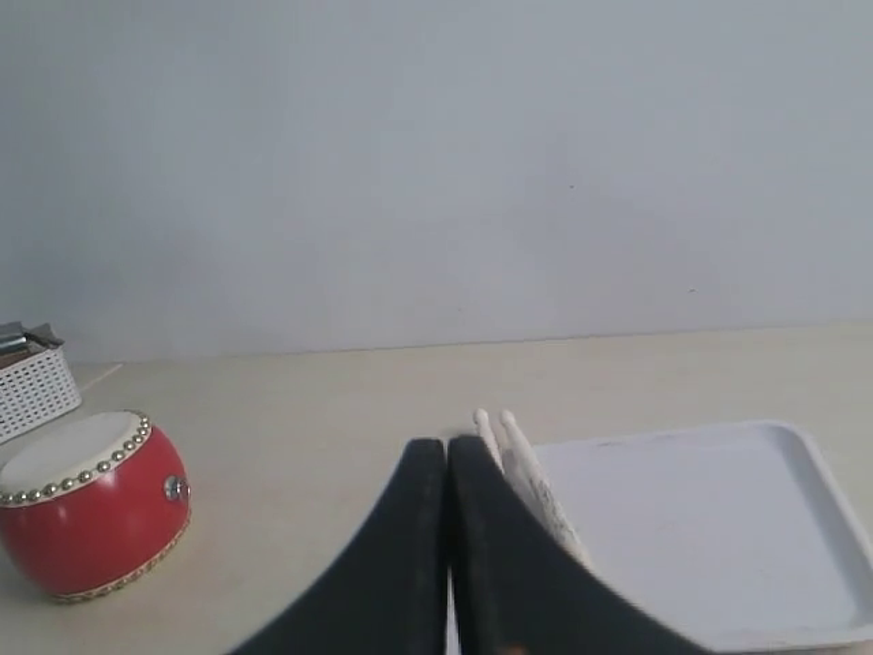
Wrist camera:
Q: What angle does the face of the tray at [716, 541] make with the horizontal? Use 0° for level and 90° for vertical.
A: 1 deg.
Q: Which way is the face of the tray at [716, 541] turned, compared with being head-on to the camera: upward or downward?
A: Up.
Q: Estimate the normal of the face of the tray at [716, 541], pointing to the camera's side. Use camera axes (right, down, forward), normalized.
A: (-0.26, -0.89, -0.37)
